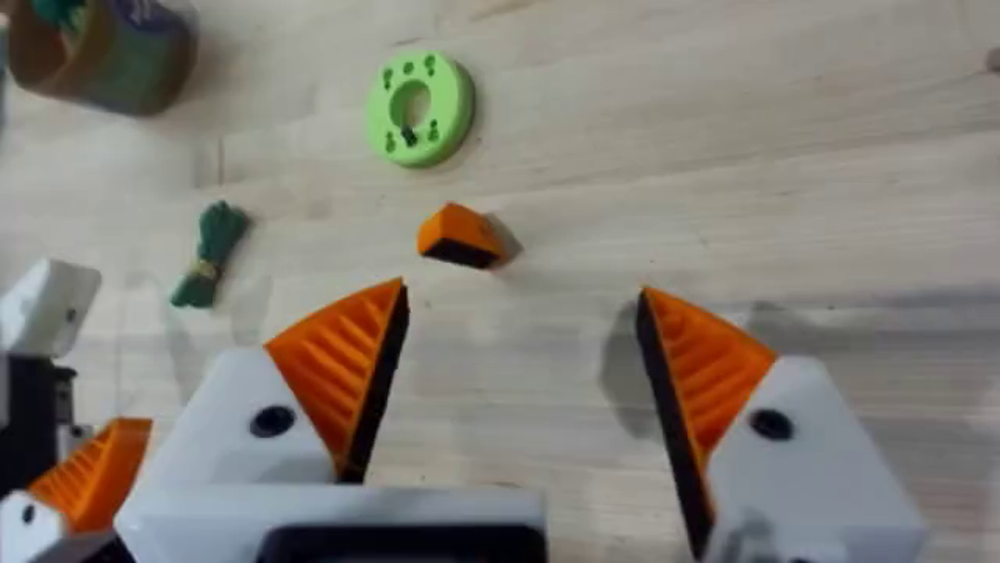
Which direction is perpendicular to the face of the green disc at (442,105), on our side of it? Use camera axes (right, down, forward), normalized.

(-0.44, -0.07, -0.89)

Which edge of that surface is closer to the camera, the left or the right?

the right edge

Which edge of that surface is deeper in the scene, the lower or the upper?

the upper edge

